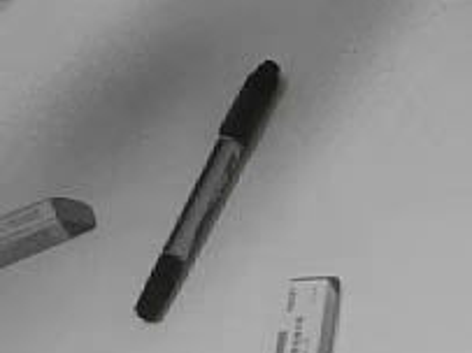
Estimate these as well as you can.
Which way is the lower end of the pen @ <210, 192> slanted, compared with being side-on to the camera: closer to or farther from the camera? Closer to the camera
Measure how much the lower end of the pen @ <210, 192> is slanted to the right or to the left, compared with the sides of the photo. 26 deg to the left
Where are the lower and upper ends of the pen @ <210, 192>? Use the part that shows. <146, 320> and <274, 63>
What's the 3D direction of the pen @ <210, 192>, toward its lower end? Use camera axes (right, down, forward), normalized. (-0.37, 0.73, -0.58)
